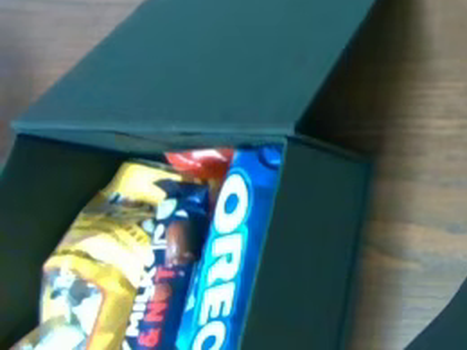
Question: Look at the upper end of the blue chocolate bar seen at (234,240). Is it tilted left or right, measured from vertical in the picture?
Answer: Right.

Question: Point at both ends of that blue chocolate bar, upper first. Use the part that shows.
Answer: (260,143) and (204,349)

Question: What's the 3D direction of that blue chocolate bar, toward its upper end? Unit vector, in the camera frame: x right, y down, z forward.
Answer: x=0.19, y=-0.96, z=0.18

